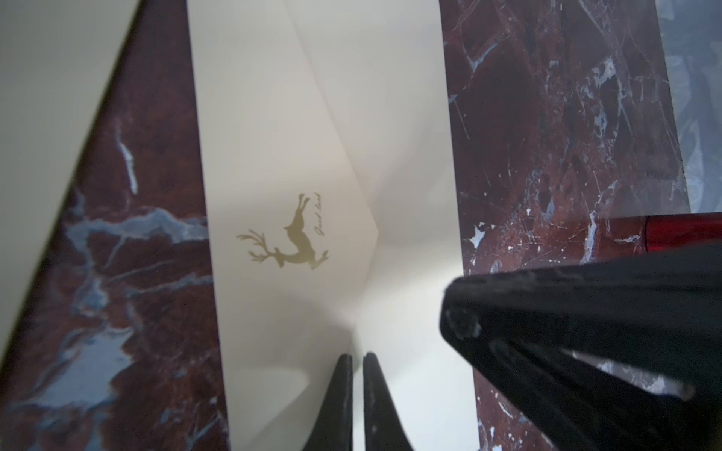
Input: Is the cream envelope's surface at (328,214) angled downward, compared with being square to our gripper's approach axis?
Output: Nope.
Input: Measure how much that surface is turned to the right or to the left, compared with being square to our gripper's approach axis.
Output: 31° right.
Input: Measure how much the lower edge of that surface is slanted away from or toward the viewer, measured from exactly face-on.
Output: 5° toward.
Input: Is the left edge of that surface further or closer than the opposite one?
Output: Closer.
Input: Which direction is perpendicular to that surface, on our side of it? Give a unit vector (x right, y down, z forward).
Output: (0.47, -0.04, -0.88)
